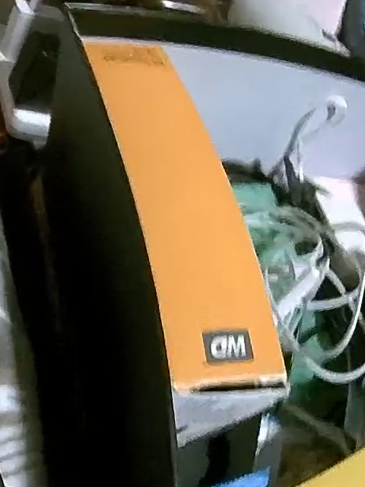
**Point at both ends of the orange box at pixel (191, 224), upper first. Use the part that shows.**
(111, 29) and (234, 430)

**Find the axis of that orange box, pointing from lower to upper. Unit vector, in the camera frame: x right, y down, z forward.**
(-0.24, -0.83, 0.50)

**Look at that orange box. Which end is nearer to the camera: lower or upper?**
the lower end

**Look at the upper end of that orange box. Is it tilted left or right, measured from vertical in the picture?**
left

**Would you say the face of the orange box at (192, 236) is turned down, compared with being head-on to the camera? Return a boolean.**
false

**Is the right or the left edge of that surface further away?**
the right edge

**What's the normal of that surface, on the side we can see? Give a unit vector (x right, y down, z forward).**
(0.39, -0.55, -0.74)

